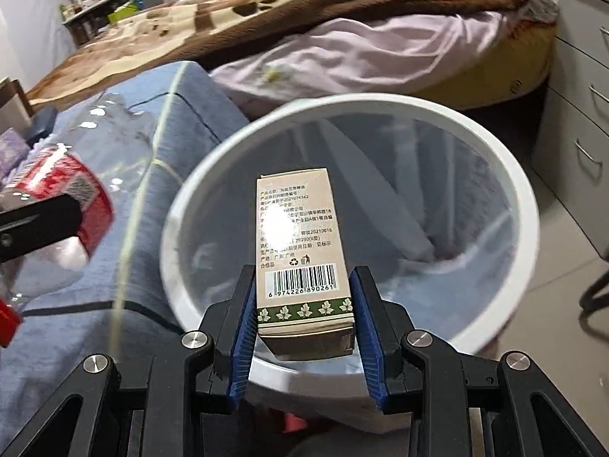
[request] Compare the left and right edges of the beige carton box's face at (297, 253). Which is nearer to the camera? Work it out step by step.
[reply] Normal (right, down, forward): x=-0.14, y=-0.59, z=-0.80
Result: Right.
